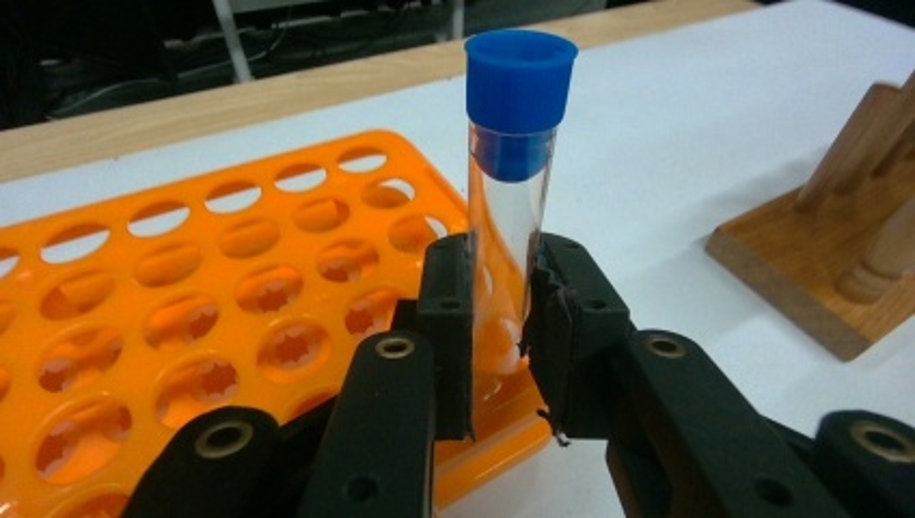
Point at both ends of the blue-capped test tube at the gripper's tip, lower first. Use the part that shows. (495, 374) and (520, 30)
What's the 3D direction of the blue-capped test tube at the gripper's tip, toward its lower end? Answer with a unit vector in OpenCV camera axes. [0.02, 0.71, 0.71]
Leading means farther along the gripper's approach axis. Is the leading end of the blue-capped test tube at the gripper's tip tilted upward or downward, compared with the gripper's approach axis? downward
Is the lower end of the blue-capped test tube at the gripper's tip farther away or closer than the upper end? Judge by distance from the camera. farther away
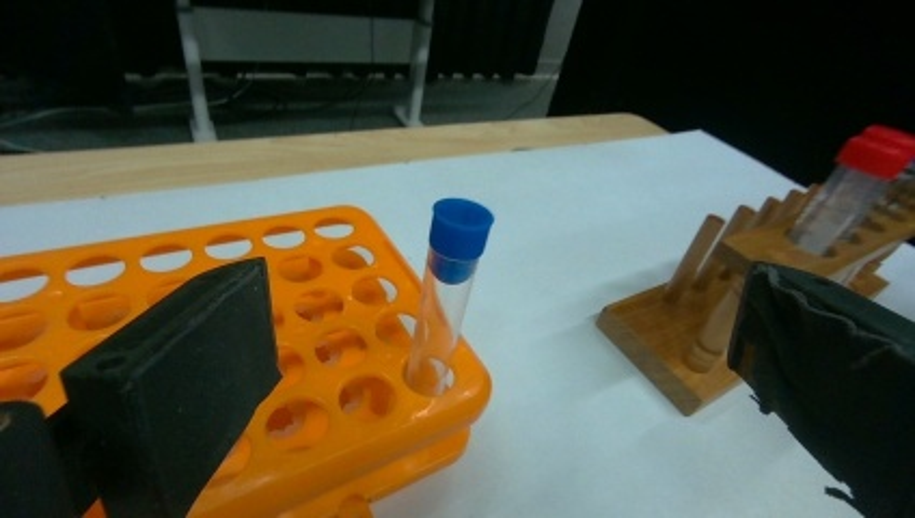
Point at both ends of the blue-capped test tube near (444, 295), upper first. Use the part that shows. (466, 200) and (422, 394)
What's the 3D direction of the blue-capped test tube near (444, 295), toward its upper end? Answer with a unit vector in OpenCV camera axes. [0.18, -0.78, -0.60]
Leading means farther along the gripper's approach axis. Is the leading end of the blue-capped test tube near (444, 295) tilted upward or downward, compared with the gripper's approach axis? downward
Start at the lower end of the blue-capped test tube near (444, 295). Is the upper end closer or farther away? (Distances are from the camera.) closer
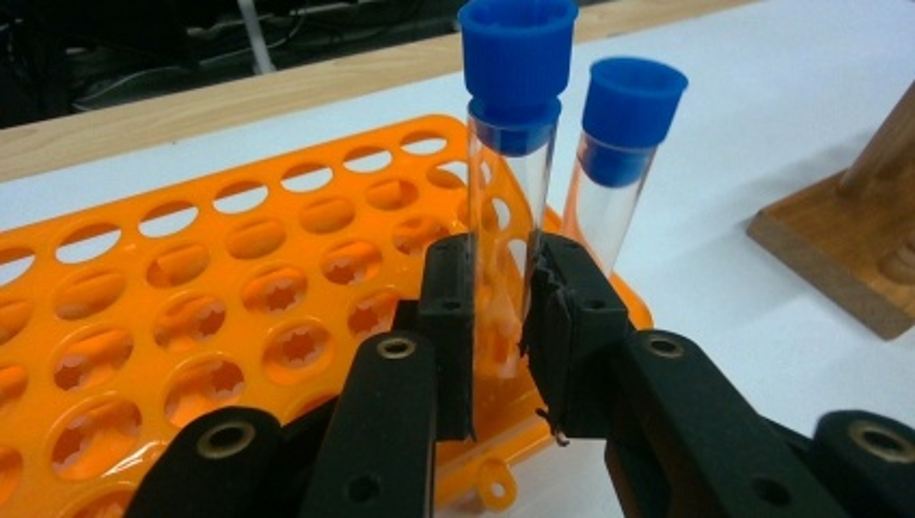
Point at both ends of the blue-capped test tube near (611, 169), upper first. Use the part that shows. (642, 59) and (584, 269)
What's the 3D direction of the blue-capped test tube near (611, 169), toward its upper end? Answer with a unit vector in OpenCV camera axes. [-0.04, -0.63, -0.78]
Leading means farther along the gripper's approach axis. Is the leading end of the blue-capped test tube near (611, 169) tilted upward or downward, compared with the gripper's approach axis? downward
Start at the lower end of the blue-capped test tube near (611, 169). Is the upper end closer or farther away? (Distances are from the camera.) closer
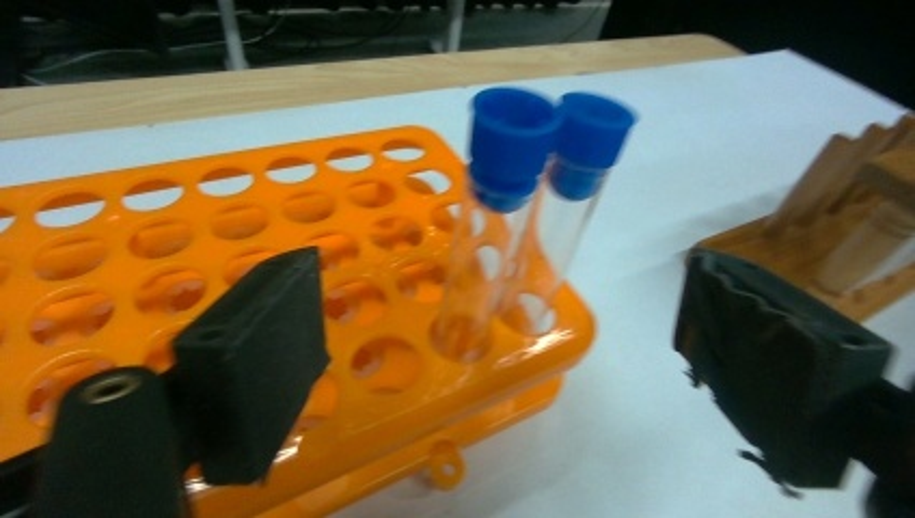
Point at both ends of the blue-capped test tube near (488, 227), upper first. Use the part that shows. (525, 90) and (453, 359)
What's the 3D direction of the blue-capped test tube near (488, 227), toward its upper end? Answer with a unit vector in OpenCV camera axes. [0.15, -0.67, -0.73]
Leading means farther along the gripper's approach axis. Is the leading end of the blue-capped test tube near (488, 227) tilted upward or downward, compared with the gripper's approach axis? downward
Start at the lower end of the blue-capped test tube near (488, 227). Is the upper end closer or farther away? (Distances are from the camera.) closer
